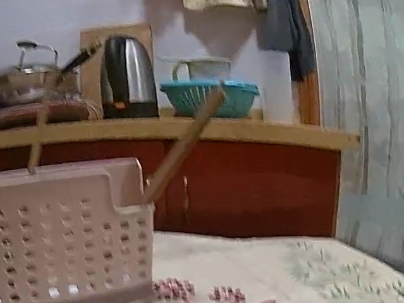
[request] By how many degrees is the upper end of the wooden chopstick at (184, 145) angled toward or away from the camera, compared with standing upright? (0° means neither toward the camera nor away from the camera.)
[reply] 8° toward
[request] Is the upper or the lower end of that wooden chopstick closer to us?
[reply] Upper
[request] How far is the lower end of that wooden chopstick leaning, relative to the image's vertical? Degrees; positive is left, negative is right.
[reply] 34
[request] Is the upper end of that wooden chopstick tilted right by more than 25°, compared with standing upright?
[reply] Yes
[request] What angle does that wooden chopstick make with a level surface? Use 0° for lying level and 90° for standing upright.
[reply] 55°
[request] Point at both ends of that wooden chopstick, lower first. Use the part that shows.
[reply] (144, 204) and (223, 87)
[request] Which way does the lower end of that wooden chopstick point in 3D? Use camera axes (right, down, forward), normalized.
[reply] (-0.57, 0.80, 0.15)
